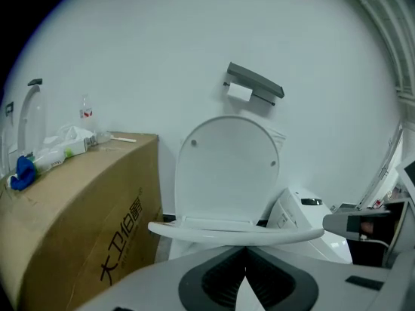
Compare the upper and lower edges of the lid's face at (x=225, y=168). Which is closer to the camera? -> The upper edge
